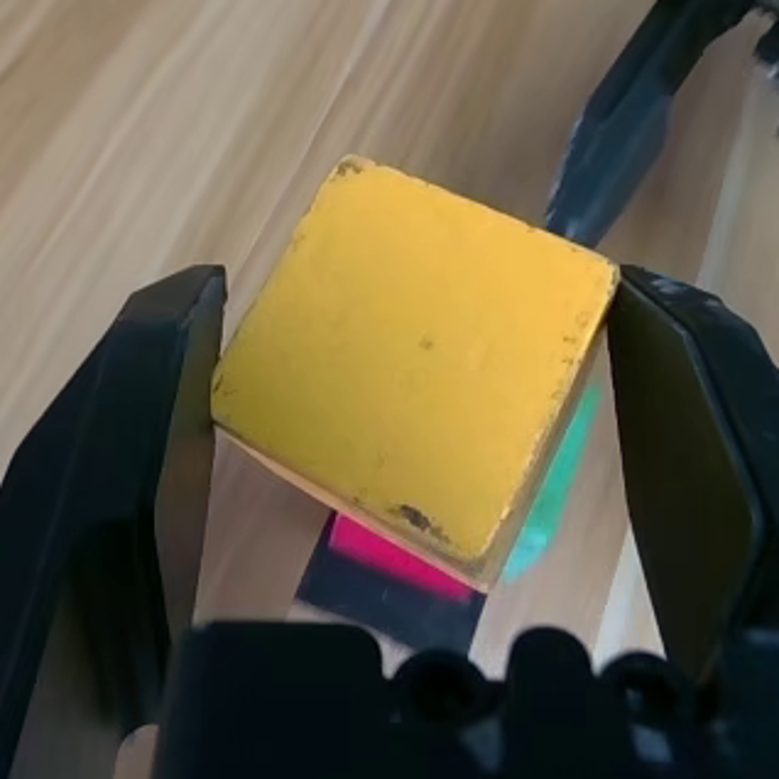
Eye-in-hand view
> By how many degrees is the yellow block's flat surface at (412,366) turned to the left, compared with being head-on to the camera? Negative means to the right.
7
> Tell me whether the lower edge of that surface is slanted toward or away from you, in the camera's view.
Toward me
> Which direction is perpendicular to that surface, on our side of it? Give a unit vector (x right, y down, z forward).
(-0.14, -0.31, -0.94)
